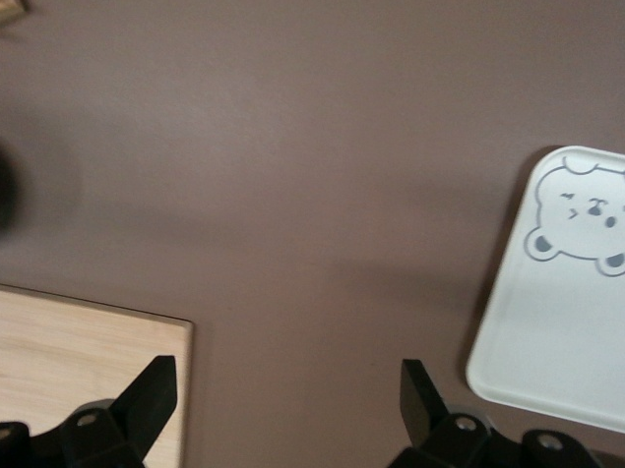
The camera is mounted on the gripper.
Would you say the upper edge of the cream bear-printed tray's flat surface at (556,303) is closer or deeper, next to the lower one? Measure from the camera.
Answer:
Closer
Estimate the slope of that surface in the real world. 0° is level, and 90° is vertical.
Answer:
0°
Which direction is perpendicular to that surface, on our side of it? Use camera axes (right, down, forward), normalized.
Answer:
(-0.10, 0.20, -0.98)
